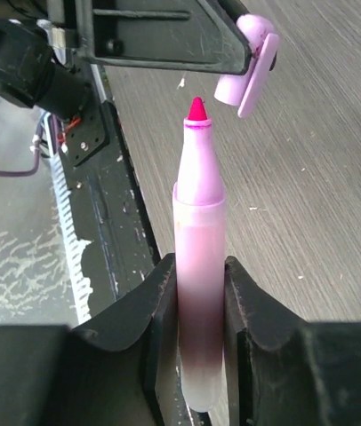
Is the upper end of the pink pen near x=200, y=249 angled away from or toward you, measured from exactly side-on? toward me
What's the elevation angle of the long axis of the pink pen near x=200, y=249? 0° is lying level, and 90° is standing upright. 31°
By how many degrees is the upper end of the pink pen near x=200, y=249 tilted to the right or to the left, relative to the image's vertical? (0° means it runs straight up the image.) 0°
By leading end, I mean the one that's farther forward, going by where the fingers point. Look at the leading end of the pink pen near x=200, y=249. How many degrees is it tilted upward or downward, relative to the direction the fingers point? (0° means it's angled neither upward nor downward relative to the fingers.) 62° upward
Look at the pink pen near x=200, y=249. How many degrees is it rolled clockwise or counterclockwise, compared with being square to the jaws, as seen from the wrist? 0°
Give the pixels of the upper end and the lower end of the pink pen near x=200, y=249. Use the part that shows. x=200, y=98 and x=200, y=411
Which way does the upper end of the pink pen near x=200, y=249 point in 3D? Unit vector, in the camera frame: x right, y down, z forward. (-0.02, -0.93, -0.37)
